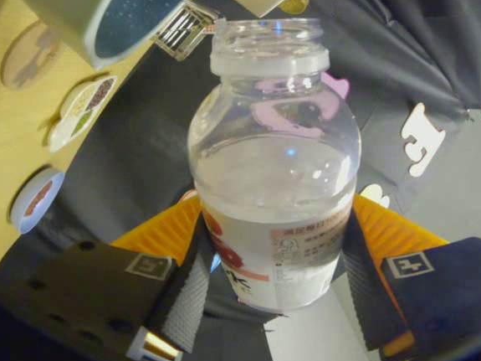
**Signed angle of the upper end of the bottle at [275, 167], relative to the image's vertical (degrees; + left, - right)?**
3

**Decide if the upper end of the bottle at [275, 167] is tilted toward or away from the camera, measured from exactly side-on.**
toward the camera

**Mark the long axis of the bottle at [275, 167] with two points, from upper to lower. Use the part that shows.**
[269, 17] and [285, 311]

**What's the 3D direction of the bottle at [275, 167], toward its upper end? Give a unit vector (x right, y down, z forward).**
x=-0.07, y=-0.91, z=-0.41

